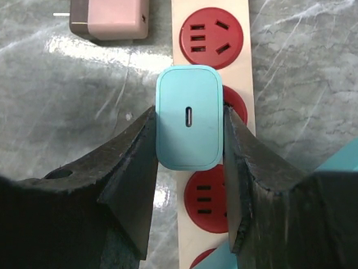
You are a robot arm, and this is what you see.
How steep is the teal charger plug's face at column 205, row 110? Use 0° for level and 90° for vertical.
2 deg
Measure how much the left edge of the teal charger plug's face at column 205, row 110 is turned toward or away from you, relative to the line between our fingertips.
4 deg away from me
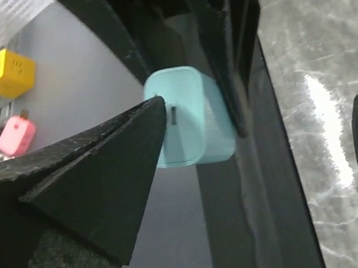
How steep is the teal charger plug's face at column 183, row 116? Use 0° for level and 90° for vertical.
19 deg
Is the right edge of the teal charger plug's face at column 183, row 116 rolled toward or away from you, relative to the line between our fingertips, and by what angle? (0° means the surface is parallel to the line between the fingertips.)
8 deg toward me
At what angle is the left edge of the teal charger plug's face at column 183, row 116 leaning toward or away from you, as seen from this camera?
22 deg away from me
